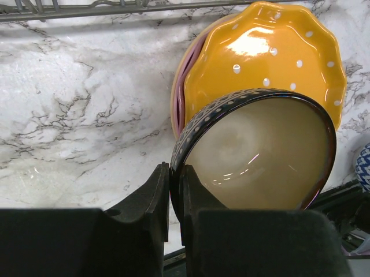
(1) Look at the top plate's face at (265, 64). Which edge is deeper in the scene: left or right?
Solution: Right
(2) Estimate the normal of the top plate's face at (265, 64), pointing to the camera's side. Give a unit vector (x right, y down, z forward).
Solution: x=0.28, y=0.25, z=-0.93
